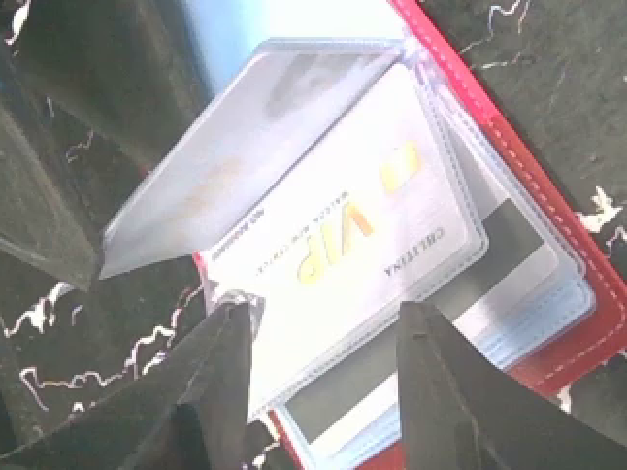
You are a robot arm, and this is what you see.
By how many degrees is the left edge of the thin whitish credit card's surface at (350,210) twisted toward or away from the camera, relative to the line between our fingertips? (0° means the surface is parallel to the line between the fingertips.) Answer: 48° away from the camera
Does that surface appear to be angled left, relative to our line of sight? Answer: yes
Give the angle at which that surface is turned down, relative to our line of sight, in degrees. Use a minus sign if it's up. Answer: -8
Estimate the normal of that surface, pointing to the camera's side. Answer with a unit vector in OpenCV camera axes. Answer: (-0.75, -0.07, -0.66)
